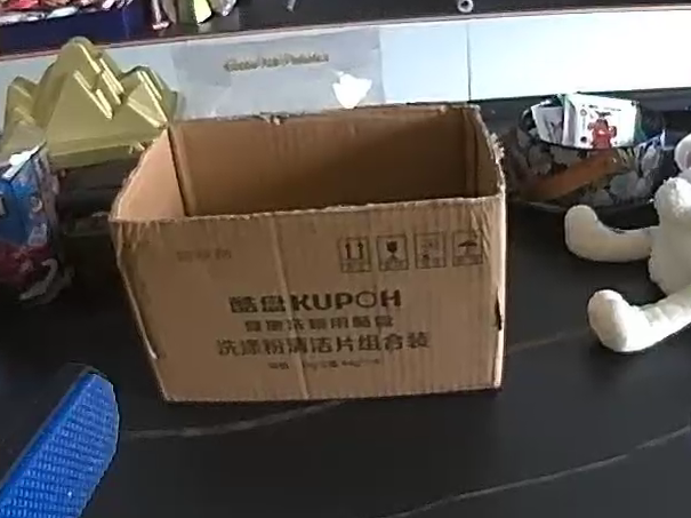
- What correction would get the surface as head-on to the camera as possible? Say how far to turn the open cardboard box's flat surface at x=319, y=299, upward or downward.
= turn it 38 degrees up
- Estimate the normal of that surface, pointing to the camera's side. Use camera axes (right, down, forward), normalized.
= (-0.04, 0.58, -0.82)
